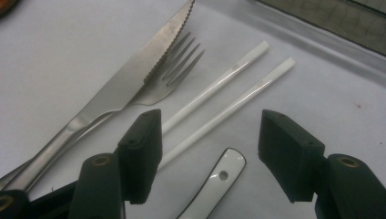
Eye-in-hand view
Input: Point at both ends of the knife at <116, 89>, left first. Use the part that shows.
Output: <12, 193> and <199, 7>
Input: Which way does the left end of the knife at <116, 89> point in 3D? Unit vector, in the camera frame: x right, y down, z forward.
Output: x=-0.69, y=0.72, z=-0.06
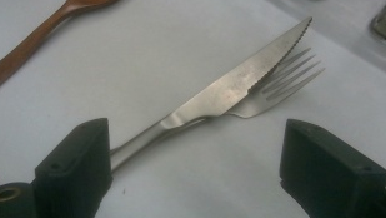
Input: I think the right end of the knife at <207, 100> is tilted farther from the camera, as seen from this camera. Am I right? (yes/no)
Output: Yes
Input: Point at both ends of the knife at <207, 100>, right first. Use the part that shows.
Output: <317, 28> and <109, 164>
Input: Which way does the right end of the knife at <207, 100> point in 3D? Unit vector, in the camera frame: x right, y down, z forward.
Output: x=0.83, y=-0.54, z=0.15
